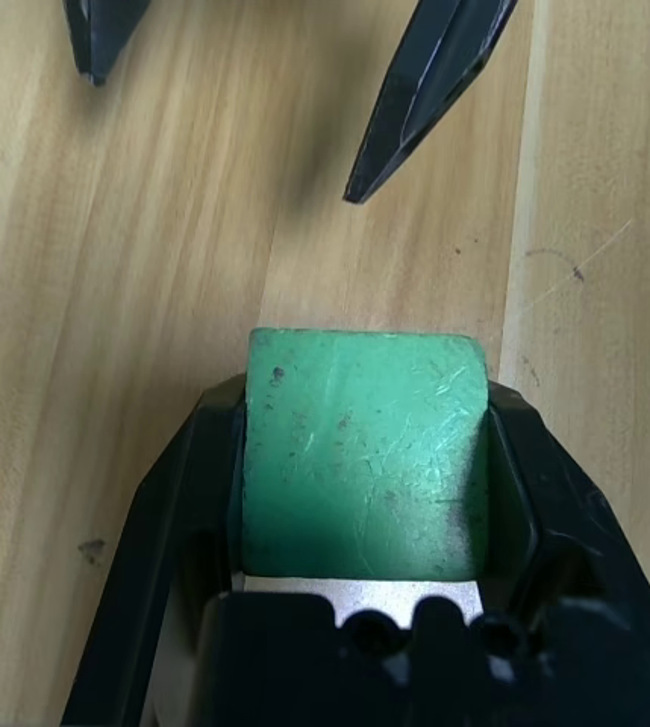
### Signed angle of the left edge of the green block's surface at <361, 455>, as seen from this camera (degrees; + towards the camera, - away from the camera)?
6

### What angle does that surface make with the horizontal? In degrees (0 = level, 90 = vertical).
7 degrees

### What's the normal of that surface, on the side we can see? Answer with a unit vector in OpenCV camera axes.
(0.04, -0.24, -0.97)

